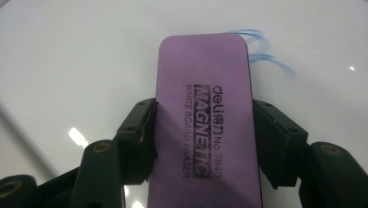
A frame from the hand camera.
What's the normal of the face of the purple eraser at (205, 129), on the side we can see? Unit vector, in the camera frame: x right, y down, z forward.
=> (-0.10, -0.26, -0.96)
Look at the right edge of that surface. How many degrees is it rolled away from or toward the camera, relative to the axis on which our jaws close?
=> Toward by 7 deg.
